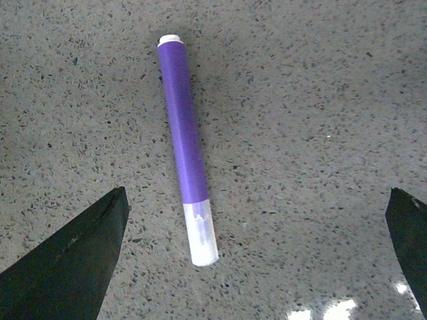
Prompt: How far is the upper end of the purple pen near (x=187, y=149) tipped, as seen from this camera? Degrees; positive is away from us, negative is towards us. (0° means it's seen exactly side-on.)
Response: 3

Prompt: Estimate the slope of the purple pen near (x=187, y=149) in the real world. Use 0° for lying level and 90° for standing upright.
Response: 0°

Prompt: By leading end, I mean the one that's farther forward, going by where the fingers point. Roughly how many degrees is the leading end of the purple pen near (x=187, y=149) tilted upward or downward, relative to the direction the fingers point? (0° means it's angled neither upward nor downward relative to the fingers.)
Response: 56° up

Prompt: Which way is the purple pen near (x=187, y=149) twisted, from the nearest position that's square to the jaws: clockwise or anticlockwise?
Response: Anticlockwise

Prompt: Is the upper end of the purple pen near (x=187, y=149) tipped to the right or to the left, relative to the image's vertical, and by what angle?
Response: 10° left

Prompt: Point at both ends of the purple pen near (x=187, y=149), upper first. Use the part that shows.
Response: (x=168, y=35) and (x=207, y=265)

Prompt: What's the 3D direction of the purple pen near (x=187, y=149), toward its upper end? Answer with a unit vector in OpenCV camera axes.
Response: (-0.17, -0.99, -0.01)

